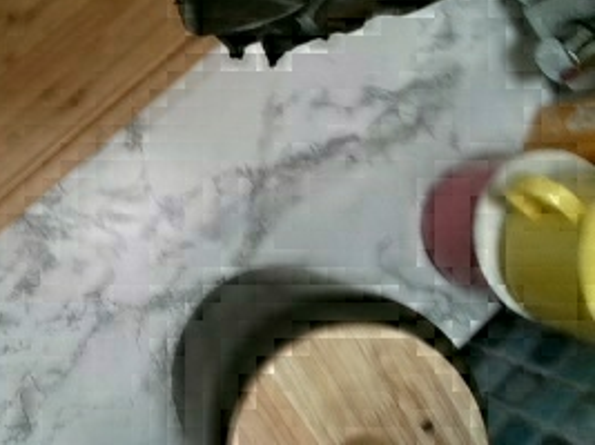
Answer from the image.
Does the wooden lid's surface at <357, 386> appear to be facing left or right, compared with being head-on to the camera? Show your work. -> Normal (right, down, forward): x=0.34, y=0.04, z=-0.94
Result: Right.
